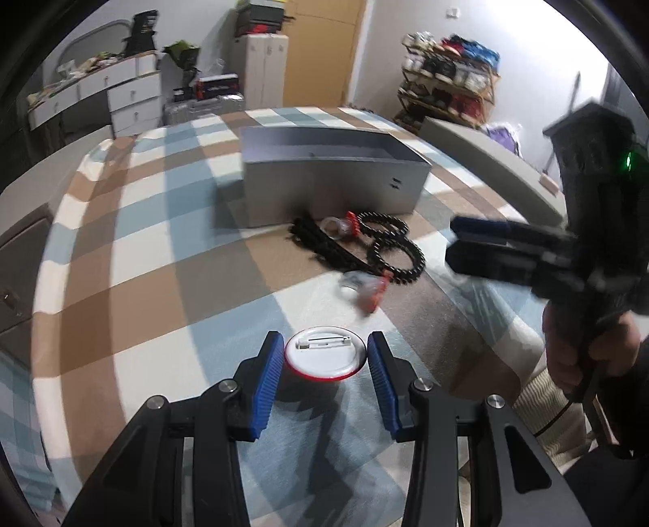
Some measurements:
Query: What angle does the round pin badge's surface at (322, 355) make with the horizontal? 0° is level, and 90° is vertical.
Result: 13°
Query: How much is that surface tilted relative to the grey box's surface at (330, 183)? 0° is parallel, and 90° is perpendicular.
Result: 80°
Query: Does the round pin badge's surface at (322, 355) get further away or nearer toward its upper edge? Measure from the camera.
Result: further away
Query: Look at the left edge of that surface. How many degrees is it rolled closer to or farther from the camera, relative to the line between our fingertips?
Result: farther by 3°
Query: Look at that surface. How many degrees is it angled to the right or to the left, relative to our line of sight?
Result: left by 3°
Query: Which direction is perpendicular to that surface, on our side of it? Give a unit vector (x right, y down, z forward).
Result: x=-0.04, y=-0.76, z=-0.64
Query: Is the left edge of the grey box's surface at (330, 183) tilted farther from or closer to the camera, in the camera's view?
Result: closer
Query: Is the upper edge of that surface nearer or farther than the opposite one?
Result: nearer
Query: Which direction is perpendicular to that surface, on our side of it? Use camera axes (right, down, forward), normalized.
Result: x=0.32, y=0.72, z=-0.62
